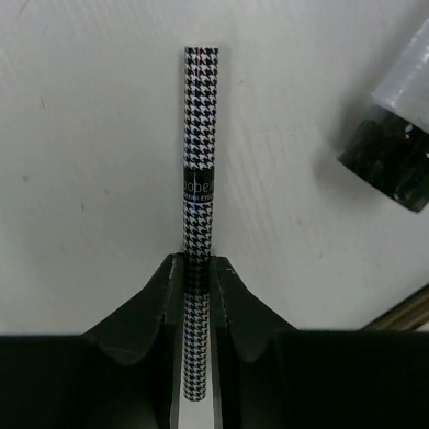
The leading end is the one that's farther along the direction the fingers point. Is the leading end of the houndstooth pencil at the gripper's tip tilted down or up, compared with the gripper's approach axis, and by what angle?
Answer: 63 degrees up
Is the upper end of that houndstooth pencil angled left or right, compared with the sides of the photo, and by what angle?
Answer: 1 degree right
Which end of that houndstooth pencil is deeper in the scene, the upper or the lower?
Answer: the lower end
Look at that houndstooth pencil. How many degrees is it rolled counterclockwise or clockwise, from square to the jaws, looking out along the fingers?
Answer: 2 degrees clockwise
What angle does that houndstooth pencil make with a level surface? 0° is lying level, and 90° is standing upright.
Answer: 3 degrees
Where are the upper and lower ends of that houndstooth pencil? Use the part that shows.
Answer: (202,47) and (194,401)
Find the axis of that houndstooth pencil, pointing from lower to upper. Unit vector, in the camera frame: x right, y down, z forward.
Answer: [0.03, -0.92, -0.39]
